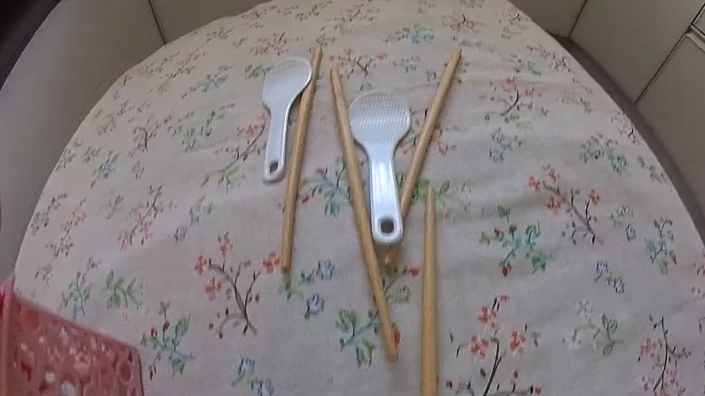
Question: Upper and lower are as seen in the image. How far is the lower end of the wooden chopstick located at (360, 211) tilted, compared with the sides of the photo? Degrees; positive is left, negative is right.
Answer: -12

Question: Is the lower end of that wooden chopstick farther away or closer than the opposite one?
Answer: closer

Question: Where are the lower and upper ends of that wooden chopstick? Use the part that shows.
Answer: (394, 358) and (334, 65)

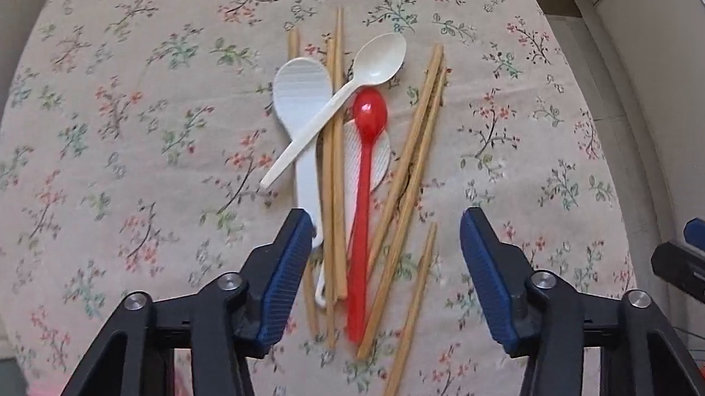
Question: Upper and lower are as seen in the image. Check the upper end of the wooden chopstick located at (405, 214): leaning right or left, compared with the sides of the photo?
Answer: right

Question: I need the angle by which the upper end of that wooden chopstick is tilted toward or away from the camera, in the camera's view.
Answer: away from the camera by 14°

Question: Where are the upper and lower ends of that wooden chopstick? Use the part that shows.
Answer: (445, 65) and (361, 360)

